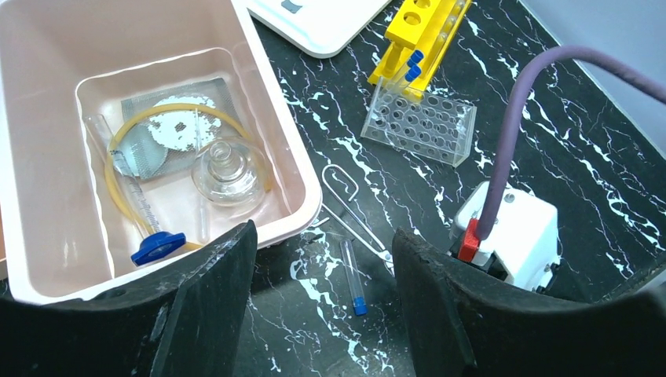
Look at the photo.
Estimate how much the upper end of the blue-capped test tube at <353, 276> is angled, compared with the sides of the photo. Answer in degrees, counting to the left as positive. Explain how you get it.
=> Ends: upper <345, 239>; lower <361, 315>
Result: 12
